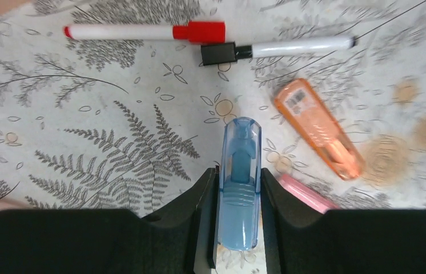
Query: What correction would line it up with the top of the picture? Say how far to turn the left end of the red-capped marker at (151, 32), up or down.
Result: 0°
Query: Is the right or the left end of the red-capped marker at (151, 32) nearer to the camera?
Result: right
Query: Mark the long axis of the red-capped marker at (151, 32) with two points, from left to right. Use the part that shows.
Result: (64, 32) and (224, 32)
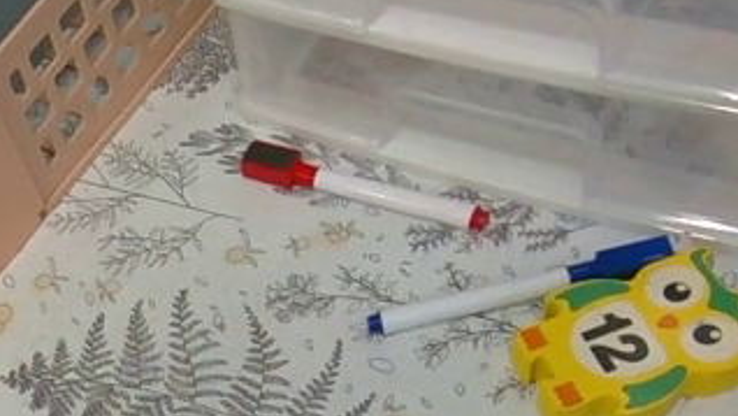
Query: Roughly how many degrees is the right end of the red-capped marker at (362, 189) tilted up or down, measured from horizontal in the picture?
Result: down by 15°
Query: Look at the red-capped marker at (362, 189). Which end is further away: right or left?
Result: left
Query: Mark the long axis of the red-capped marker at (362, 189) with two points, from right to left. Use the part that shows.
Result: (488, 223) and (242, 158)
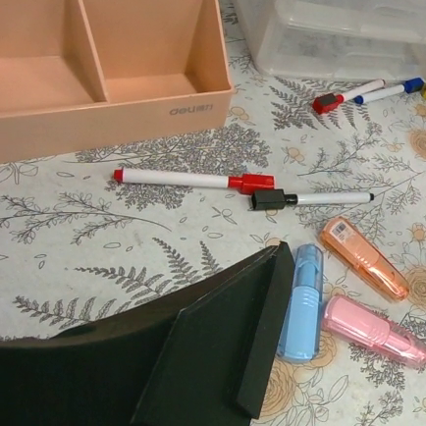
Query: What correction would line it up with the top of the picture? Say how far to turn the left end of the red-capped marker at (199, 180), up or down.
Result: turn it down by 4°
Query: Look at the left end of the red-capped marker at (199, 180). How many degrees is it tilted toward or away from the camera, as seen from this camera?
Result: toward by 3°
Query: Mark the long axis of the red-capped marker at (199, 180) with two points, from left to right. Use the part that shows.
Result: (113, 174) and (274, 186)
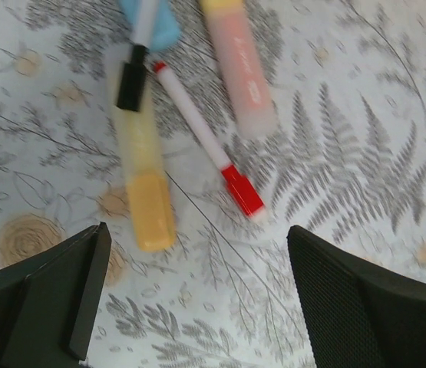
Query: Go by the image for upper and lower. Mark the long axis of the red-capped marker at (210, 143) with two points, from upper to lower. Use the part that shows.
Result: (156, 62) and (262, 221)
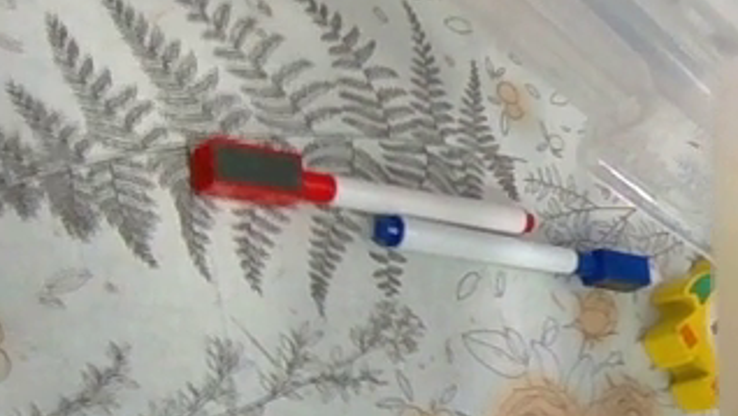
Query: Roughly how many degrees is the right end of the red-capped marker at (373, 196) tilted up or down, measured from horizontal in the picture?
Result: down by 10°
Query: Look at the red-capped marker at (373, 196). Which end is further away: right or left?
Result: right
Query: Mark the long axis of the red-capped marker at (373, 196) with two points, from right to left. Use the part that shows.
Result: (535, 225) and (190, 163)
